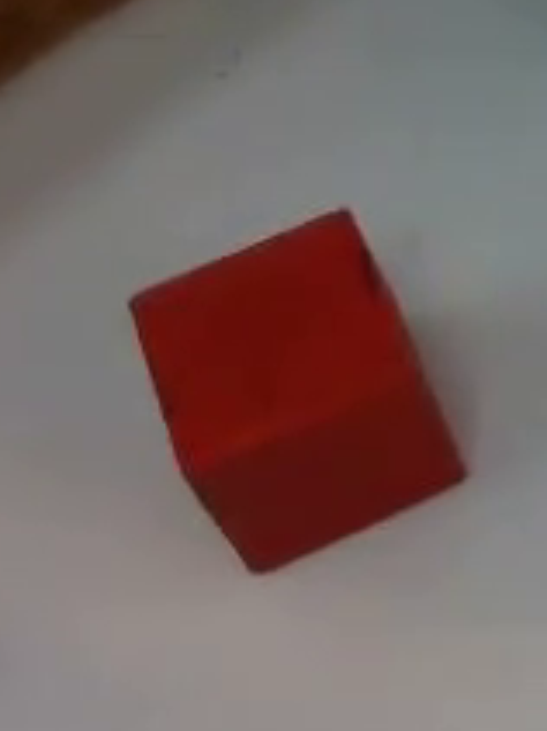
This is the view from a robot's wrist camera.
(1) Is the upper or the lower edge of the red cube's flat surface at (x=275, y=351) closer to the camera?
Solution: Lower.
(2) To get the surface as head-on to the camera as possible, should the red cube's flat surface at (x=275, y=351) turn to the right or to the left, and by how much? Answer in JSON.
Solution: {"turn": "right", "degrees": 21}
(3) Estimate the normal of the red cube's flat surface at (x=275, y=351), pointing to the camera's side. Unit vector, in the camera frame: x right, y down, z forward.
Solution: (-0.31, -0.51, -0.80)
